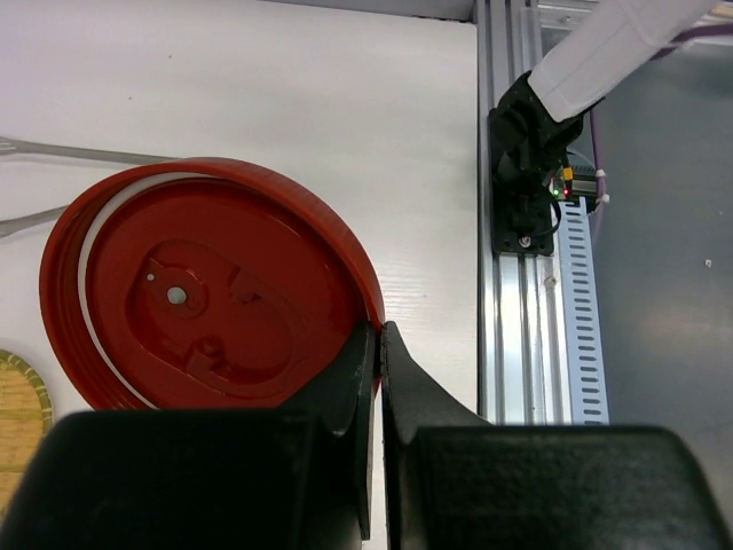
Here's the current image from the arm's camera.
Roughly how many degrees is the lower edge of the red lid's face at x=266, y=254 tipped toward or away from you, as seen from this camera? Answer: Away by 22°
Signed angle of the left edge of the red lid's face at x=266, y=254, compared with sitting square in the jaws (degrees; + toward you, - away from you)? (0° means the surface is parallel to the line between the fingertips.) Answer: -6
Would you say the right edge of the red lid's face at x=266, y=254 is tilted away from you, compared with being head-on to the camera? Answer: No
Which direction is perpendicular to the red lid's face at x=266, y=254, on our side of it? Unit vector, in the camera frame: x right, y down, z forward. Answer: [-0.14, 0.38, -0.91]
